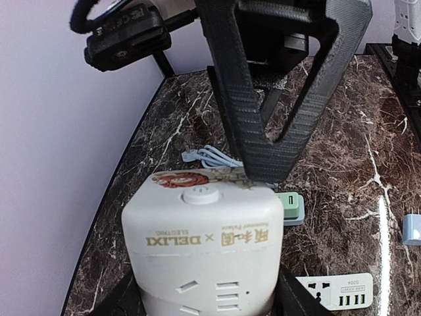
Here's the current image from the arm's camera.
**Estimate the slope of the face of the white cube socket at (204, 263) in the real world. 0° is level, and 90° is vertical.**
53°

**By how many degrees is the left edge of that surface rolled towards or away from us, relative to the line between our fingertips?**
1° towards

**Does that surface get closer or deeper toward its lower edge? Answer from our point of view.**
Deeper

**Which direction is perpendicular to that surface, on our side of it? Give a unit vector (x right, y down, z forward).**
x=0.03, y=0.19, z=-0.98

